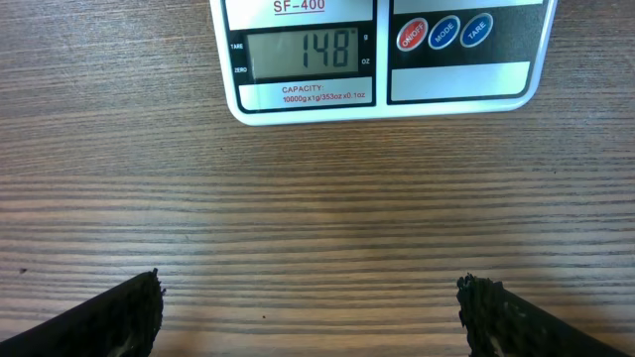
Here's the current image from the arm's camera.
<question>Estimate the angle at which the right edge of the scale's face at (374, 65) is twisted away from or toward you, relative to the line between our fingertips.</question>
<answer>0 deg</answer>
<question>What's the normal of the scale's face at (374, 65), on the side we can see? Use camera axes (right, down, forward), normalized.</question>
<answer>(-0.01, 0.41, -0.91)</answer>
